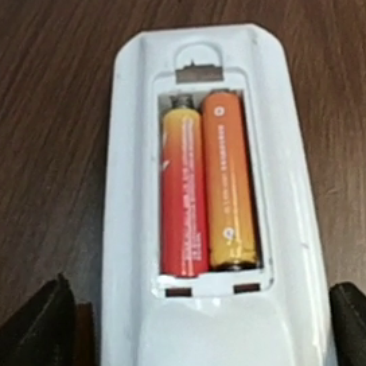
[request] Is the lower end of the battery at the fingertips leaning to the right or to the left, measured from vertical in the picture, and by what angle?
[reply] 0 deg
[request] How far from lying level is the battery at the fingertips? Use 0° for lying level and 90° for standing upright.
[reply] 1 deg
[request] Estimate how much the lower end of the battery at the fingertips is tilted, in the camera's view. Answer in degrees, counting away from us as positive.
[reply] -26
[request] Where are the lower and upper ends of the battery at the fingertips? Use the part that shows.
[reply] (x=184, y=277) and (x=183, y=96)
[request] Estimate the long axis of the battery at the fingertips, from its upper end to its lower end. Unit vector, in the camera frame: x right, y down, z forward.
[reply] x=0.00, y=0.90, z=-0.43
